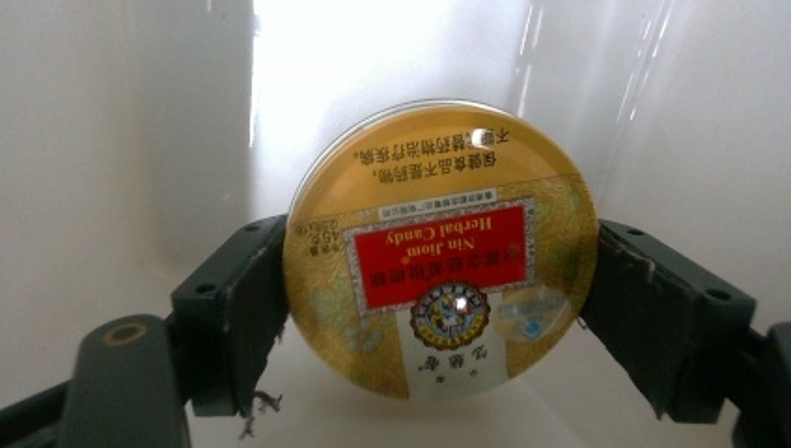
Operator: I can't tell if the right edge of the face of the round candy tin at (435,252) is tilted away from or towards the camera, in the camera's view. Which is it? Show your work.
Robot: Normal (right, down, forward): [0.07, 0.29, -0.96]
Result: Away.
